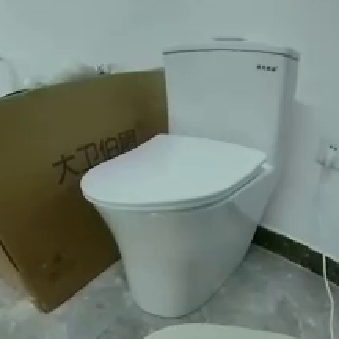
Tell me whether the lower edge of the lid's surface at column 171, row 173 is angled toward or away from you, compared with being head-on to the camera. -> toward me
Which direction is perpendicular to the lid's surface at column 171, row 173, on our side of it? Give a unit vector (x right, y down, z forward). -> (-0.04, -0.94, -0.35)
